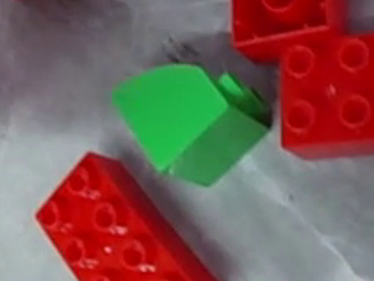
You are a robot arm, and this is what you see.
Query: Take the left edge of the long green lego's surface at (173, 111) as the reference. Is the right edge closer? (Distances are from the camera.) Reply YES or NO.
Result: YES
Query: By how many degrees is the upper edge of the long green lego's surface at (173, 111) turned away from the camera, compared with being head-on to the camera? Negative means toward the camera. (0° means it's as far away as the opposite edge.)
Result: 15
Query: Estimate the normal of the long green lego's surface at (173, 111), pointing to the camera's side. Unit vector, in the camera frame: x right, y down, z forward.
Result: (-0.47, -0.19, -0.86)
